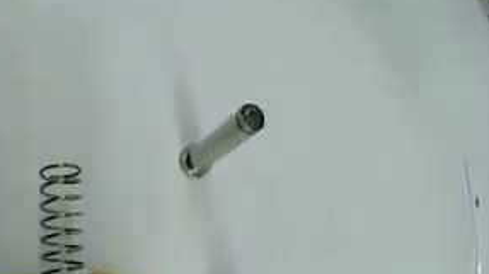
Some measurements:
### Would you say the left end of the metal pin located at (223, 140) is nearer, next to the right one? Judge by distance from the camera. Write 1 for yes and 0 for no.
0

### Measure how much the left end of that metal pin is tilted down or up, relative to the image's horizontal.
Down by 37°.

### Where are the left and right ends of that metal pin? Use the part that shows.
(183, 169) and (261, 110)

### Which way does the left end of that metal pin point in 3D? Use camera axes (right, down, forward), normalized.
[-0.50, 0.34, 0.80]

